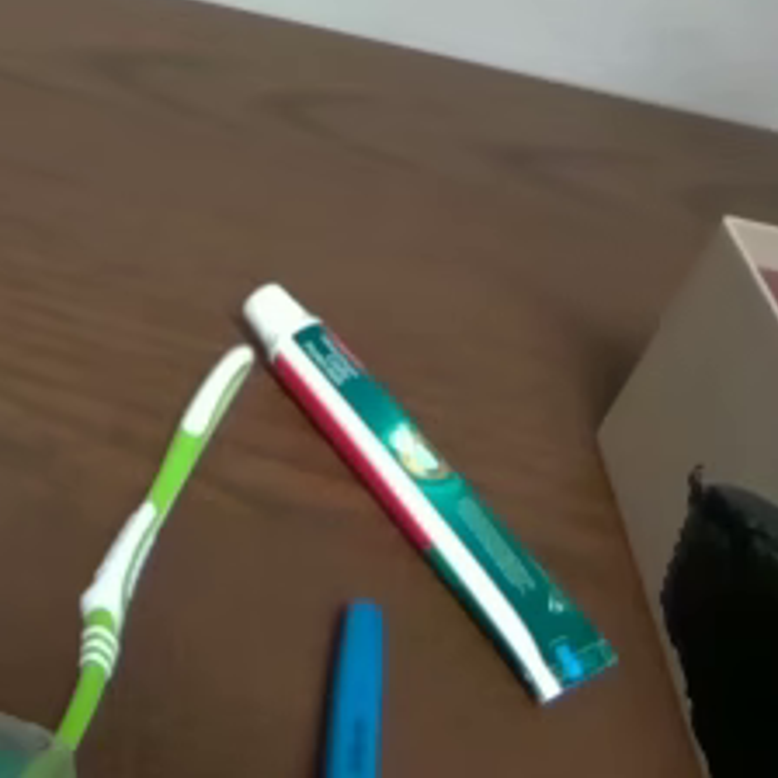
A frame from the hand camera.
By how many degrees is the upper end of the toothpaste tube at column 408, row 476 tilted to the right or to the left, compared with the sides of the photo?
To the left by 40°.

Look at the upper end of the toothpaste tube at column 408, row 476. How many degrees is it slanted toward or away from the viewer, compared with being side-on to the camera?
Away from the viewer by 19°.

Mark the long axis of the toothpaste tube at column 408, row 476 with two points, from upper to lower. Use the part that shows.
column 256, row 293 and column 582, row 686

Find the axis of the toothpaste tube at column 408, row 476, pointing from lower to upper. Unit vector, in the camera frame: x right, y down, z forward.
(-0.61, -0.70, 0.37)

